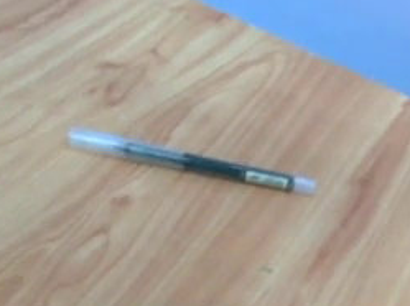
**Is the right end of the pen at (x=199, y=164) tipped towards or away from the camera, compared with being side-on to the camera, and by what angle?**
0 degrees

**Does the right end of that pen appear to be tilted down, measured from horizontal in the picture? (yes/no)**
yes

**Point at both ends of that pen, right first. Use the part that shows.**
(x=315, y=188) and (x=69, y=136)

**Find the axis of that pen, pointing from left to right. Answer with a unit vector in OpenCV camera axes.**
x=0.98, y=0.17, z=0.00

